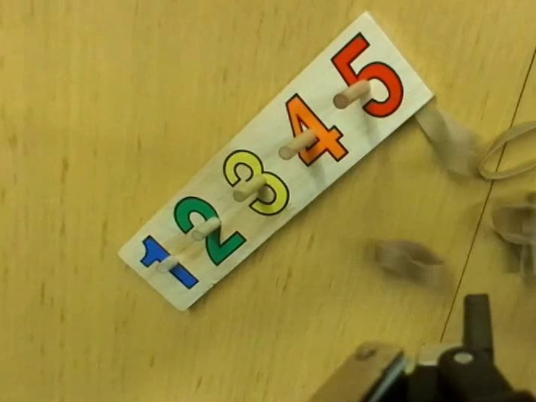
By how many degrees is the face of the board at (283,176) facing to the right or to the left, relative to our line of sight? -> to the left by 22°
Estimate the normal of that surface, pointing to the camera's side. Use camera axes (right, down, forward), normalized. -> x=-0.39, y=0.29, z=-0.87
